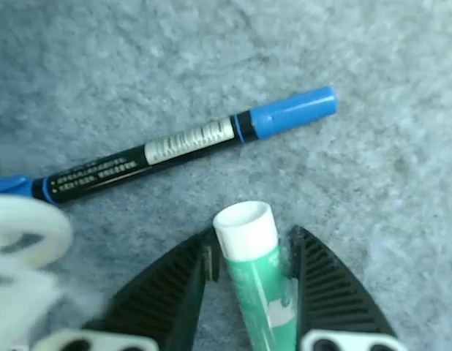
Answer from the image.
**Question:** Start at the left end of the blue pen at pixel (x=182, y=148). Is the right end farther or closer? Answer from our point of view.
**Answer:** closer

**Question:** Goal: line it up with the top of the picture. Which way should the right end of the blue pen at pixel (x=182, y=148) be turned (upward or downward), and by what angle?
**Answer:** turn it 18 deg downward

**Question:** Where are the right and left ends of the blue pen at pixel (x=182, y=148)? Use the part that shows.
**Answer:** (x=336, y=98) and (x=5, y=205)

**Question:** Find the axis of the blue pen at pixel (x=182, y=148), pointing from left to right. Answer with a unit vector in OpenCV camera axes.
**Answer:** [0.95, -0.29, -0.14]

